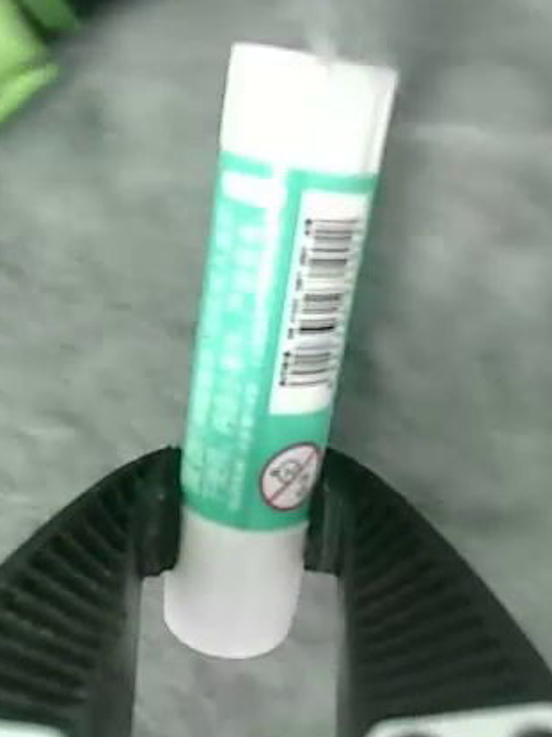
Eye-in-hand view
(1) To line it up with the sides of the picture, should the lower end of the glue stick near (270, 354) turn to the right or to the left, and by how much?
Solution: turn it 8° right
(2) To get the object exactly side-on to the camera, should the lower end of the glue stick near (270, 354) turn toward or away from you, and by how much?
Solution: turn it 26° toward me
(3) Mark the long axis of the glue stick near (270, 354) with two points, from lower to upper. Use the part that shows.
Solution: (226, 657) and (314, 53)
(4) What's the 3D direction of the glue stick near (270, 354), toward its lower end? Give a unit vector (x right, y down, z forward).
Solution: x=-0.13, y=0.90, z=0.40
